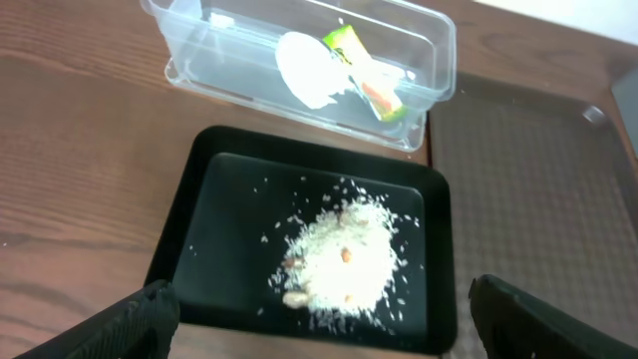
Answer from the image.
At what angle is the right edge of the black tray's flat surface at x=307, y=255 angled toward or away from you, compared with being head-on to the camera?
8° away.

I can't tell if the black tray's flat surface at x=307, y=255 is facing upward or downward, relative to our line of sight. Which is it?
Up.

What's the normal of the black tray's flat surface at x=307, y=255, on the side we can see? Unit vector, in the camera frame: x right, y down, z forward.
[0.16, -0.43, -0.89]

